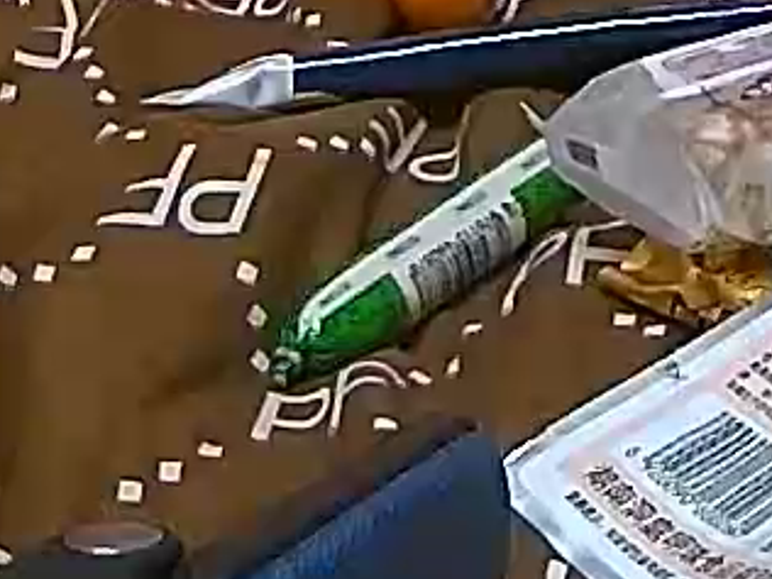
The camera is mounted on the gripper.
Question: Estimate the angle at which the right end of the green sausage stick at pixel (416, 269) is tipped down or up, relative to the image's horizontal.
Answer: 35 deg up

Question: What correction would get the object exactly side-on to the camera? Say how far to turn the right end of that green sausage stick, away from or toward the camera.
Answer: Turn it 29 deg toward the camera

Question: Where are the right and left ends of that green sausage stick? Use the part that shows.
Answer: (563, 168) and (271, 371)

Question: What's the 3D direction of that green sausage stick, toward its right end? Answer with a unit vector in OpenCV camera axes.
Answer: x=0.73, y=-0.50, z=0.47

